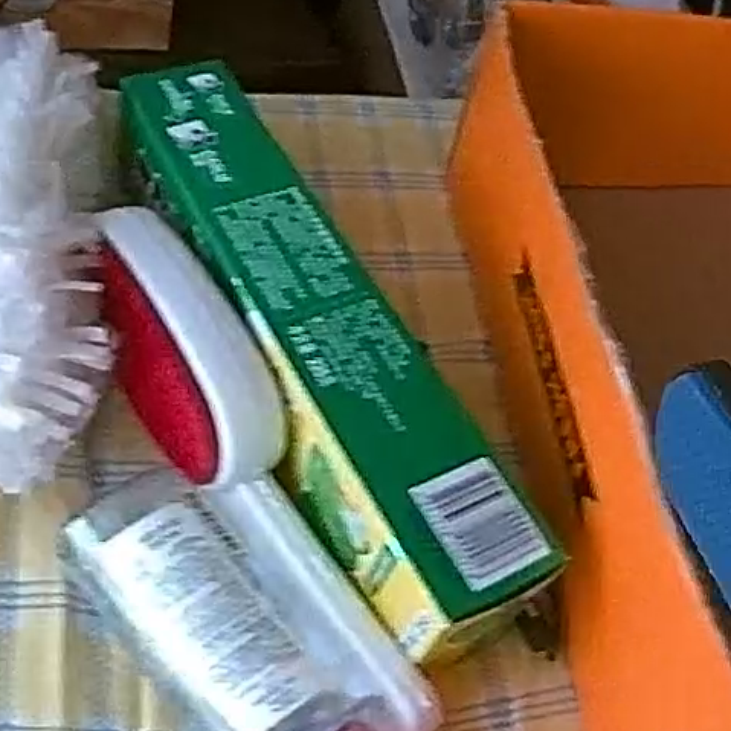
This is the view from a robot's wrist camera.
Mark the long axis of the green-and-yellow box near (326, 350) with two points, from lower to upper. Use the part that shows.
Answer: (498, 633) and (158, 62)
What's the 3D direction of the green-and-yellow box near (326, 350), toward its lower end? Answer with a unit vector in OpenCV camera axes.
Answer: [0.48, 0.77, -0.42]
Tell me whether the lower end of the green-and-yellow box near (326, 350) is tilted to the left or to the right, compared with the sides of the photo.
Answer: Right.
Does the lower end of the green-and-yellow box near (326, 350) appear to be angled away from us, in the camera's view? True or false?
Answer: False.
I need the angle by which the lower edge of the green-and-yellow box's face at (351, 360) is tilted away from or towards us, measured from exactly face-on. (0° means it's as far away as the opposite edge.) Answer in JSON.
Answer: {"direction": "towards", "degrees": 36}
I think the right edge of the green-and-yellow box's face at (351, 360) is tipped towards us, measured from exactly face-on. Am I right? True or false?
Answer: False.
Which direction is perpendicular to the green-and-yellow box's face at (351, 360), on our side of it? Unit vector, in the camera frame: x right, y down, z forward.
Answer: [0.18, -0.57, -0.80]
